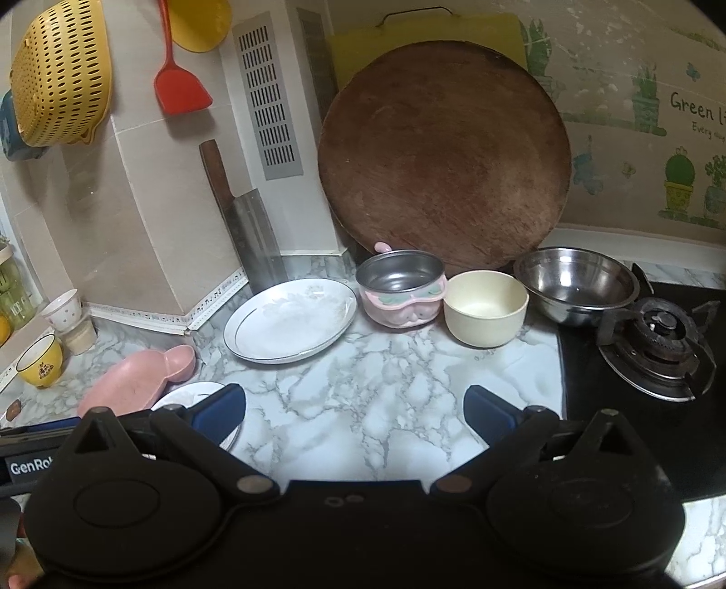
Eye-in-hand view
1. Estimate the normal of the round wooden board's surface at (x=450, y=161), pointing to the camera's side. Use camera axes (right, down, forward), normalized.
[-0.24, 0.58, -0.78]
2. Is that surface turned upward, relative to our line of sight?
no
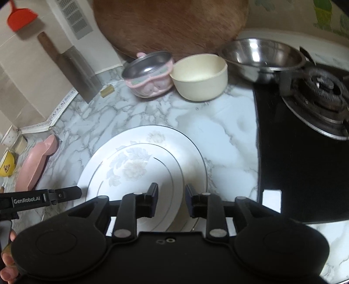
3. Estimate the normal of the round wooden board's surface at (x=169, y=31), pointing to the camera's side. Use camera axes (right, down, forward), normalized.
[-0.14, 0.83, -0.53]
